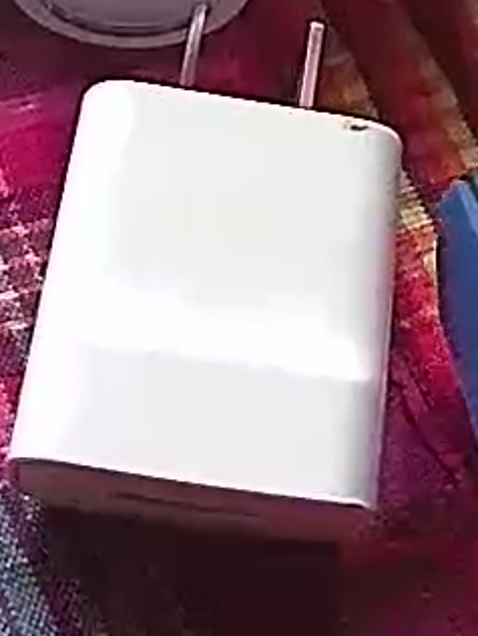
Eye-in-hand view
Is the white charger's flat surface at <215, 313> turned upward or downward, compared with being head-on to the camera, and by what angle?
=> Up by 21°.
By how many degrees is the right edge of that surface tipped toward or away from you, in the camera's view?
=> Away by 5°.
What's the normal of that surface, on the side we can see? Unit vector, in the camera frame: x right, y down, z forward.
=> [0.10, -0.35, -0.93]
